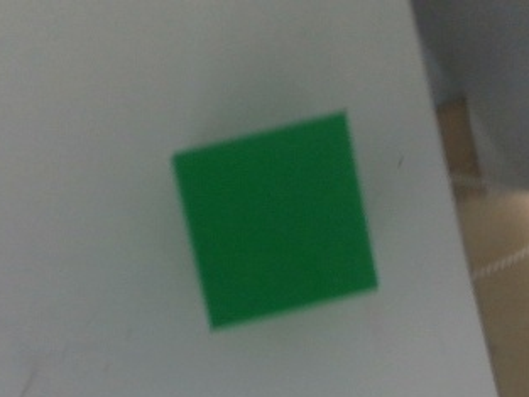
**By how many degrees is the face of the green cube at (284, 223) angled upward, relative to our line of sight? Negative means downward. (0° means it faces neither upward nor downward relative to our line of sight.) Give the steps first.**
Normal (right, down, forward): [0.04, 0.01, -1.00]
Result: -3

